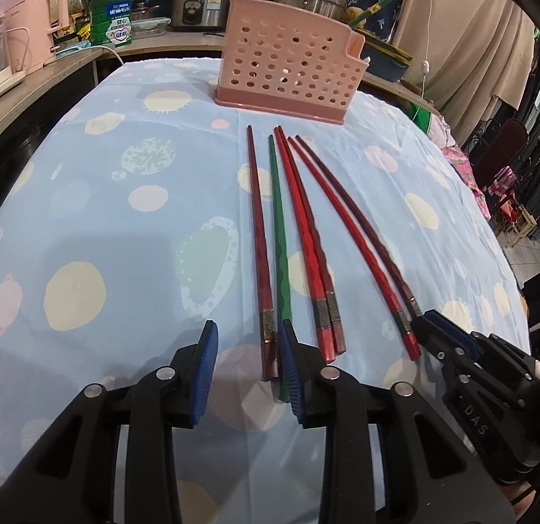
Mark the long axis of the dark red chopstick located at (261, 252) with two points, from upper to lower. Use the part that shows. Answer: (248, 125) and (270, 379)
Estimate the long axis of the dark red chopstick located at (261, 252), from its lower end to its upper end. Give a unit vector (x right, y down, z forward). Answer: (-0.09, -0.87, 0.49)
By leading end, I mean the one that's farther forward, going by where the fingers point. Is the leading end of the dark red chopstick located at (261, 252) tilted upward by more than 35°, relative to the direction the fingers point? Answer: yes
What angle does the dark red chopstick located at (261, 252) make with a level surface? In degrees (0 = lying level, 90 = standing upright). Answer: 0°
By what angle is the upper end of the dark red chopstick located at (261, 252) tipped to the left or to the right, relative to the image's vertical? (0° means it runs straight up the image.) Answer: 5° left
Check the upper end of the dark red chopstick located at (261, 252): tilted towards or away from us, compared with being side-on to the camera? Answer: away
